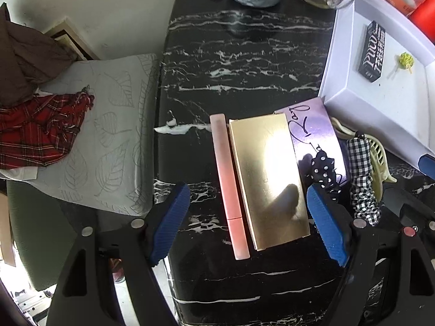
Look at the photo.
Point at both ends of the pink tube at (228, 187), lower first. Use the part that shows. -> (243, 259) and (217, 114)
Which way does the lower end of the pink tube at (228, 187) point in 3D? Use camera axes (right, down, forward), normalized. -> [0.15, 0.99, -0.07]
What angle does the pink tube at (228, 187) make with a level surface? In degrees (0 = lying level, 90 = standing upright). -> 0°
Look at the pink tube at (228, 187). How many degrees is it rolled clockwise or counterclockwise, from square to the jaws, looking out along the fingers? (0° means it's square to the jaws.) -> CCW by 12°
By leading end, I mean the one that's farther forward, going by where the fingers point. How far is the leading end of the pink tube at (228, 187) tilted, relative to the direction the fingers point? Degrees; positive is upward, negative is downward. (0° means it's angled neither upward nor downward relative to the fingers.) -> 63
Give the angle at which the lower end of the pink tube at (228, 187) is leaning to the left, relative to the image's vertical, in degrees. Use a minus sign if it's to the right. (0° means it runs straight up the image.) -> -10
